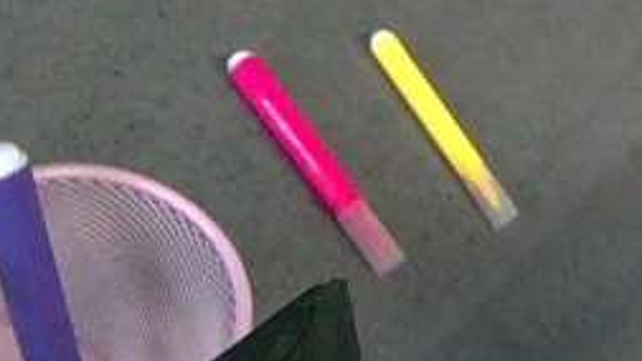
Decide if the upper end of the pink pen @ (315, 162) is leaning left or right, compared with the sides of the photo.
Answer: Left.
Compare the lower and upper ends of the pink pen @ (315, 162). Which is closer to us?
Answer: Lower.
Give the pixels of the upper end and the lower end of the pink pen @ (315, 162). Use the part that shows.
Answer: (236, 53) and (392, 267)
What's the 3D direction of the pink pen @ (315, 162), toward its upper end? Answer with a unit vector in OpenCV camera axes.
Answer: (-0.55, -0.78, 0.32)
